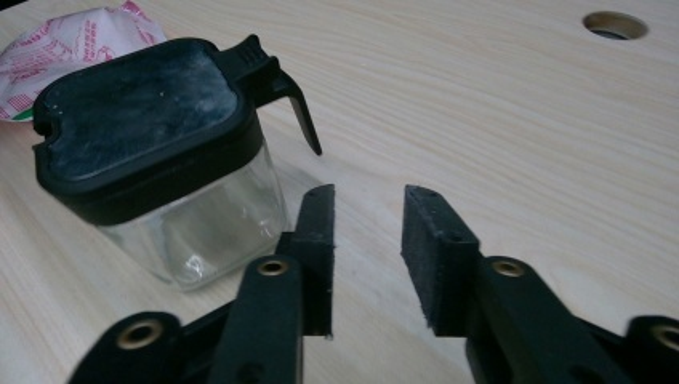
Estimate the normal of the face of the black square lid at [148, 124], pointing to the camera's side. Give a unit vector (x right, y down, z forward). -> x=-0.04, y=-0.58, z=-0.81
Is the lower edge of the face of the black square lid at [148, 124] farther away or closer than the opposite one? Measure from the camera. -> closer
